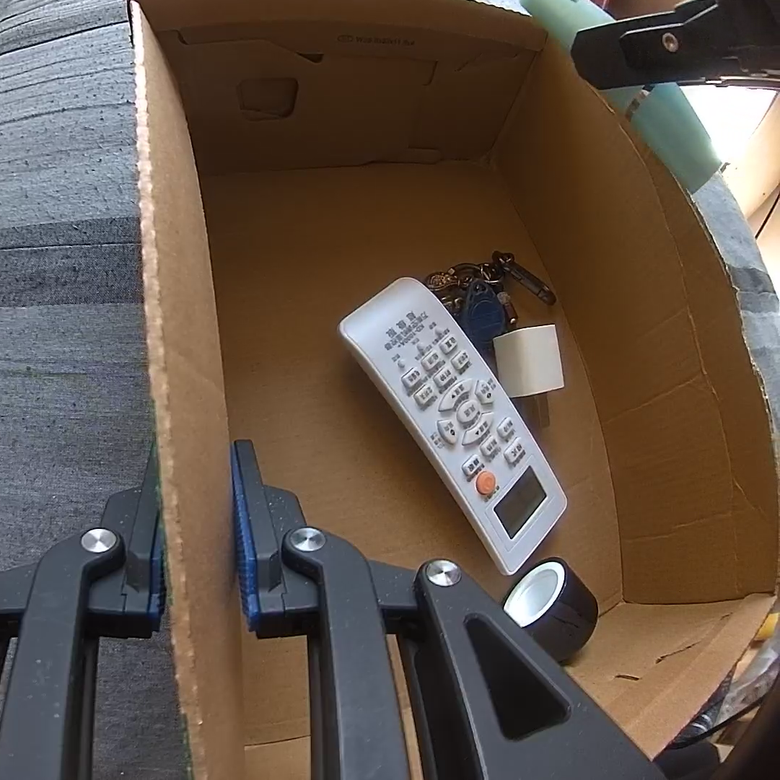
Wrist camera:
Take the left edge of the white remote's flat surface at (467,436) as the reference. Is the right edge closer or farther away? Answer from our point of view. Farther away
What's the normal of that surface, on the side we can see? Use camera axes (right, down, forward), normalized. x=0.38, y=-0.20, z=-0.91
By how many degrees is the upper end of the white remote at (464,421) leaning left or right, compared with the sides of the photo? Left by 33 degrees
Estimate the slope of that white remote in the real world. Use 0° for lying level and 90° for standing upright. 6 degrees
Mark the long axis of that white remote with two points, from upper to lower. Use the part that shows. (373,295) and (541,553)
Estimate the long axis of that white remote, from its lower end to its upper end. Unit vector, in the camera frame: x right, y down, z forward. x=-0.60, y=-0.80, z=-0.07
